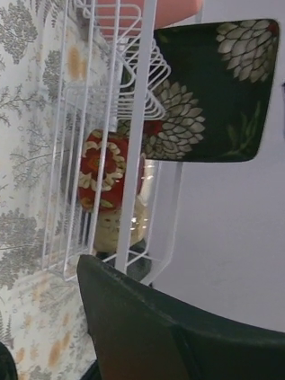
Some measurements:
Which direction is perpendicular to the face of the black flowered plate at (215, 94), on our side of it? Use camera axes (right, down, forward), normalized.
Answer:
[-0.24, 0.14, -0.96]
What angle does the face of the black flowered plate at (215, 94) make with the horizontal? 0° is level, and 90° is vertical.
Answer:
89°.
